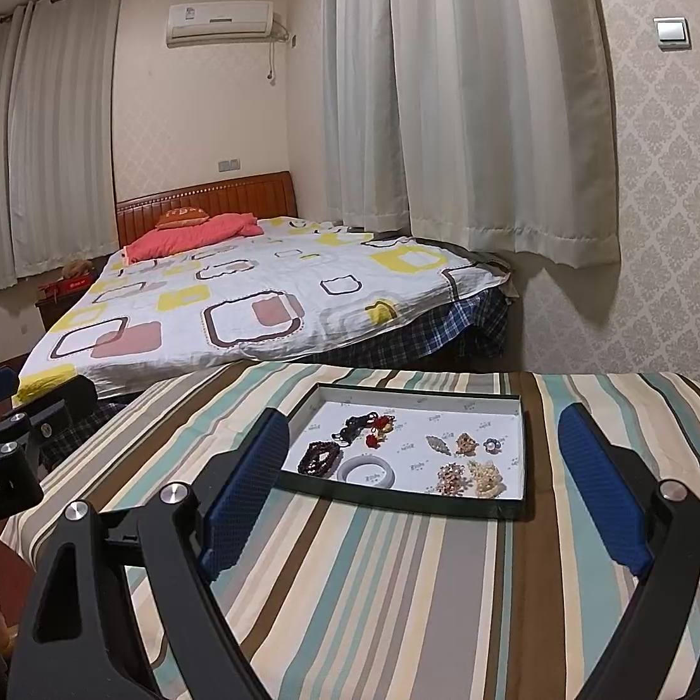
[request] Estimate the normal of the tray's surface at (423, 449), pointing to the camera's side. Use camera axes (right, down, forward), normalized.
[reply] (-0.12, -0.90, -0.43)
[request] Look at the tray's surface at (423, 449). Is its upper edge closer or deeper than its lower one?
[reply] Deeper.
